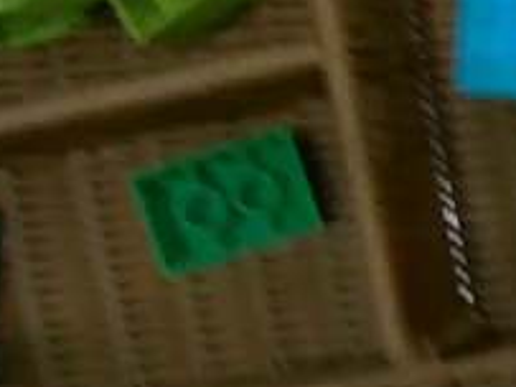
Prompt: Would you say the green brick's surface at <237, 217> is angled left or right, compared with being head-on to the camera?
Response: left

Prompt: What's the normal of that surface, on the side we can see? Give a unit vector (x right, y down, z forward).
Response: [-0.47, -0.04, -0.88]

